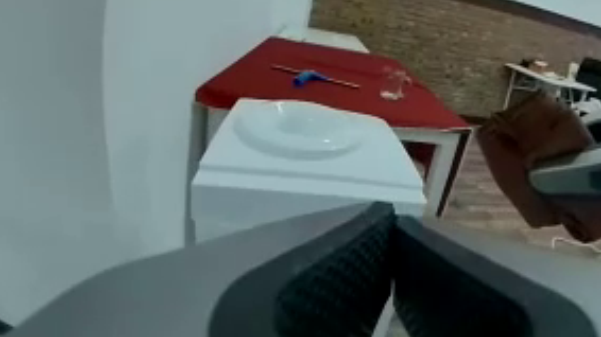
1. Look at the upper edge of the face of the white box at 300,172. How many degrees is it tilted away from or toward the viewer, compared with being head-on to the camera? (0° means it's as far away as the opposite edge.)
48° away
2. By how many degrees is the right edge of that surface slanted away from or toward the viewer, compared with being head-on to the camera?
10° away
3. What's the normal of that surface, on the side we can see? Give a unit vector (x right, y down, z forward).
[0.12, -0.75, -0.65]
